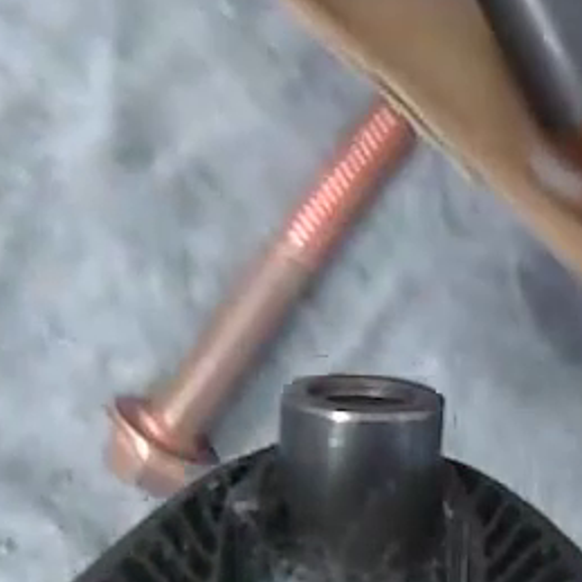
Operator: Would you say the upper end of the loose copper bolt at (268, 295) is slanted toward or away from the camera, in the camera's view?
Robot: Toward the camera.
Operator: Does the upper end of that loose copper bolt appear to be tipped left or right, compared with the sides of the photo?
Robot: Right.
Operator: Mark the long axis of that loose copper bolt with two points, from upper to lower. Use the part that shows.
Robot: (402, 113) and (129, 482)
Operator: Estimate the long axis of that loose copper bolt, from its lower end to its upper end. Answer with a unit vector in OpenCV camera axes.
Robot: [0.58, -0.78, -0.23]
